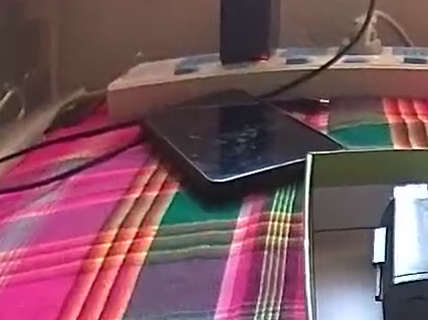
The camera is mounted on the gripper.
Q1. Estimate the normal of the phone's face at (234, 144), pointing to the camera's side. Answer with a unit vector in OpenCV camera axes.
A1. x=-0.11, y=-0.93, z=-0.36

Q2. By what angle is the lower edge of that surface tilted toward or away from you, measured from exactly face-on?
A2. 70° toward.

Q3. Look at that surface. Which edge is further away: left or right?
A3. Left.

